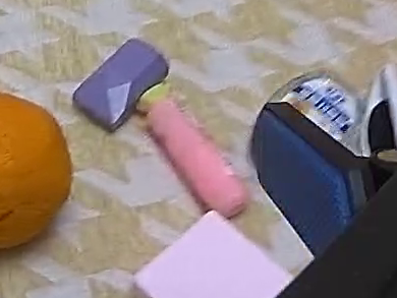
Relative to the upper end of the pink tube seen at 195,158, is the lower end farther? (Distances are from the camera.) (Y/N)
N
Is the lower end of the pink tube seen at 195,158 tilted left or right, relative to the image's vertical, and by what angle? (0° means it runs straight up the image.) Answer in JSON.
{"direction": "right", "degrees": 37}
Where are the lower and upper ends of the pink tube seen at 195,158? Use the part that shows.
237,213 and 153,102
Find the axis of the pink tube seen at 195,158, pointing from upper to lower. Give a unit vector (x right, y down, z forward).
(0.57, 0.74, -0.35)
